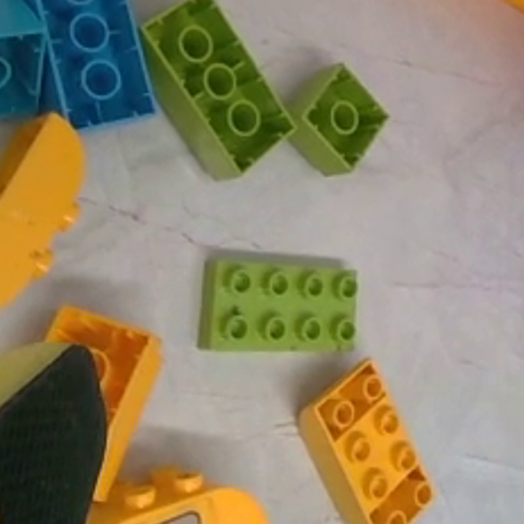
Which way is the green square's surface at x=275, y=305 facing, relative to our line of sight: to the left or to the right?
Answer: to the right
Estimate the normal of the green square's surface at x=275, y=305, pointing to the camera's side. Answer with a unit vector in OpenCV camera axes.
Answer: [0.52, -0.03, -0.85]
